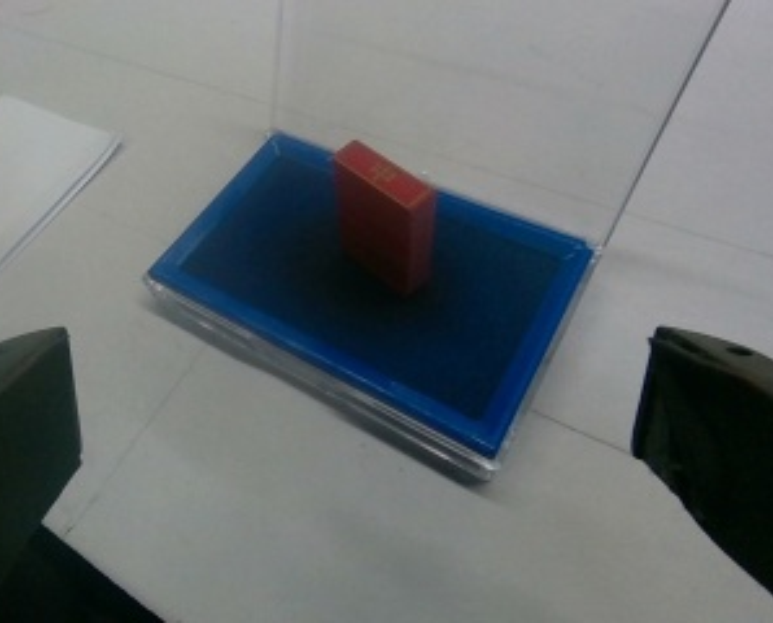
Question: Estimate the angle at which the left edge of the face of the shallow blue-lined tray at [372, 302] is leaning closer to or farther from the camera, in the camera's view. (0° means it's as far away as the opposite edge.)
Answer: Farther by 1°

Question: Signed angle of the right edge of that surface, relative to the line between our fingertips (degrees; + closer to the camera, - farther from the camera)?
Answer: 7

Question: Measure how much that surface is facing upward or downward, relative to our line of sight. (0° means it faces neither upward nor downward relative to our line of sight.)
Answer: Up by 33°

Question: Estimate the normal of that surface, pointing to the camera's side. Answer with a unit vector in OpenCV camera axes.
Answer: x=0.00, y=-0.53, z=-0.85

